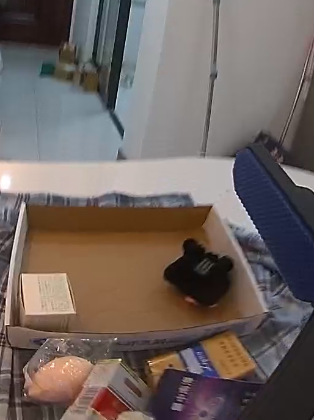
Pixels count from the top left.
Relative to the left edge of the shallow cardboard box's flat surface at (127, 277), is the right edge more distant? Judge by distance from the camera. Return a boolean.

True

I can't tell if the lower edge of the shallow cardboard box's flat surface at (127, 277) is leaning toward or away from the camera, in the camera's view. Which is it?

Toward

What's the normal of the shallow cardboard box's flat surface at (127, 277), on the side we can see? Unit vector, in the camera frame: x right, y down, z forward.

(0.17, -0.76, -0.63)

